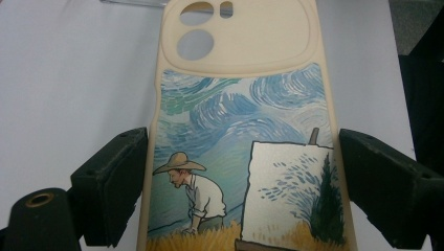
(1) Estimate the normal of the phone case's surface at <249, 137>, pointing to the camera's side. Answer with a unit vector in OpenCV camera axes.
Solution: (0.01, -0.35, -0.94)
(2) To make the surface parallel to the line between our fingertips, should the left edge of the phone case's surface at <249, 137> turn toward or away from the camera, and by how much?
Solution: 0 degrees.
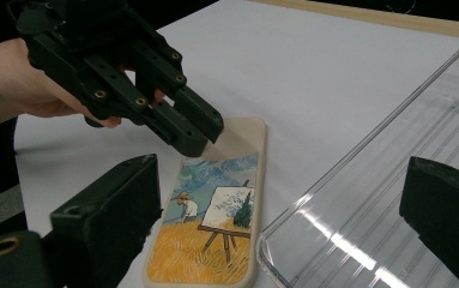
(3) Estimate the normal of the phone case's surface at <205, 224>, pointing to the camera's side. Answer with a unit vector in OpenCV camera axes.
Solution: (-0.24, -0.69, -0.68)
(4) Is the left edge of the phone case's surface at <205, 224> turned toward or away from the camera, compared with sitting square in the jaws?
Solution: Away from the camera.
